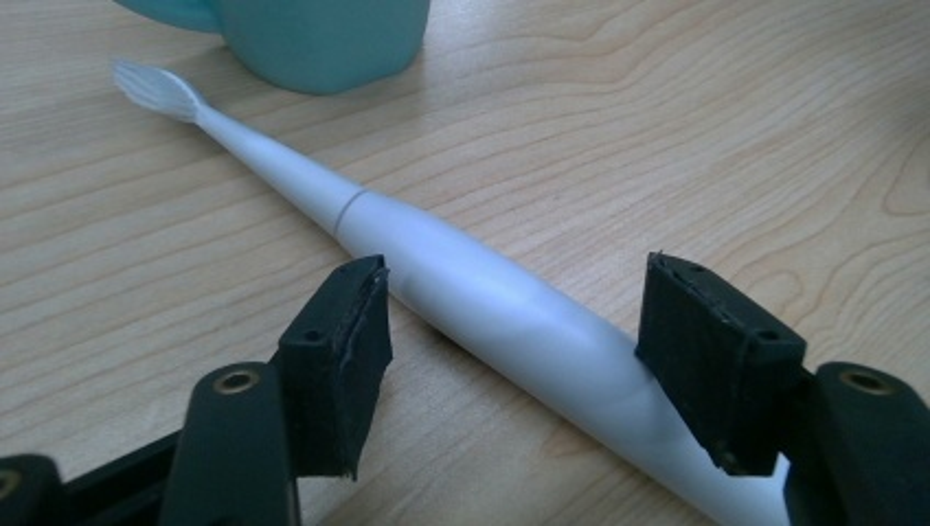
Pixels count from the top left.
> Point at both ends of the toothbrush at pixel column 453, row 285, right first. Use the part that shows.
column 789, row 517 and column 120, row 55
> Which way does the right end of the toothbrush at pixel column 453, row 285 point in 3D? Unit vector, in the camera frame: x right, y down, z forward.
(0.81, 0.55, -0.22)
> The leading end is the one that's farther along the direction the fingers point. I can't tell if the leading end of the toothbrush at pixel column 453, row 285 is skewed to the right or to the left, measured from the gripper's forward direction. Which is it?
left
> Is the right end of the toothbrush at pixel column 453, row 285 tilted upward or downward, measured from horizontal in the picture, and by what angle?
35° down
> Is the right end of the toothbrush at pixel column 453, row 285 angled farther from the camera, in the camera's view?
no
